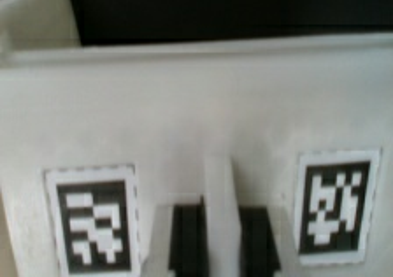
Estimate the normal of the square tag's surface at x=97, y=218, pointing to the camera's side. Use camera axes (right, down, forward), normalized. x=0.04, y=0.46, z=-0.89
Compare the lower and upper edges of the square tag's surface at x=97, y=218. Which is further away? The lower edge
